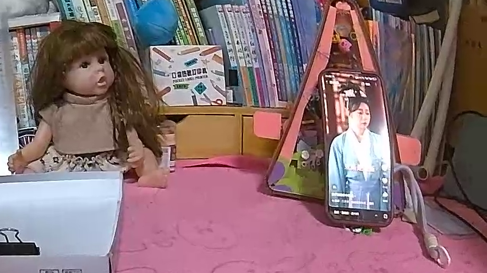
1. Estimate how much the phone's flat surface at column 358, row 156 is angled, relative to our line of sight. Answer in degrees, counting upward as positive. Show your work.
Normal (right, down, forward): [-0.09, -0.30, -0.95]
Result: 15
